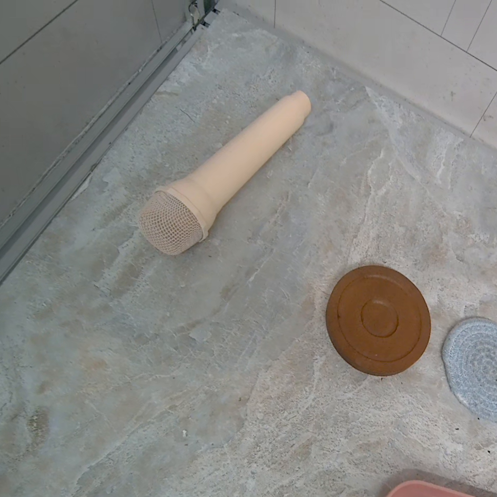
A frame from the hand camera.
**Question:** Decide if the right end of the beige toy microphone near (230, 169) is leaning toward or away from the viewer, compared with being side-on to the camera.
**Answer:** Away from the viewer.

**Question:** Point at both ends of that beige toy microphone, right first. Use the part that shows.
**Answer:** (307, 96) and (151, 243)

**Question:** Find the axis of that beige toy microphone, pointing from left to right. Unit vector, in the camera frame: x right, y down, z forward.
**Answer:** (0.56, -0.65, 0.51)

